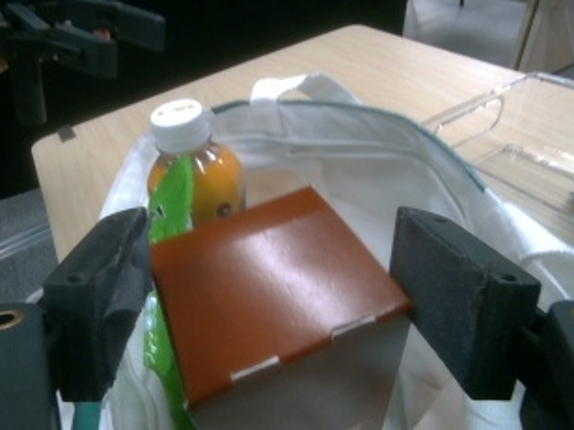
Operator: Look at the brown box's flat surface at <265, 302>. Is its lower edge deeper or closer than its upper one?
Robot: closer
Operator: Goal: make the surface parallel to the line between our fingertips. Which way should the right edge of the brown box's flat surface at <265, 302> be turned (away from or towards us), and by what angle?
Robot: turn it 7° away from us
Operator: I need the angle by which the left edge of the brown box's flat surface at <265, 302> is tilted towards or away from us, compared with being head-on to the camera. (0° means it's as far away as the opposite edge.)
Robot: 3° away
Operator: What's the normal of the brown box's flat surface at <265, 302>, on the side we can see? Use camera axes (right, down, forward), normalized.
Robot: (-0.02, -0.68, -0.74)
